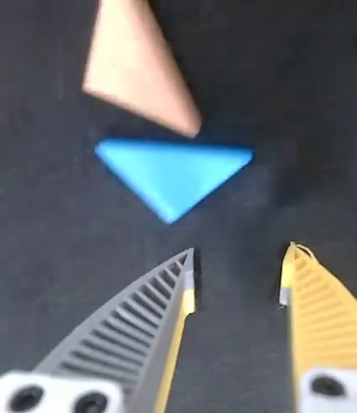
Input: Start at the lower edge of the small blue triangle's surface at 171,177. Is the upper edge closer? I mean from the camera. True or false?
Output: True
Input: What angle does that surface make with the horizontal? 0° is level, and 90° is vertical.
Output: 4 degrees
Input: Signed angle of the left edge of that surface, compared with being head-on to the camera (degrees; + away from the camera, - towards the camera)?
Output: 5
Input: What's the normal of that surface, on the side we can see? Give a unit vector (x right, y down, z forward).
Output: [-0.06, 0.38, -0.92]
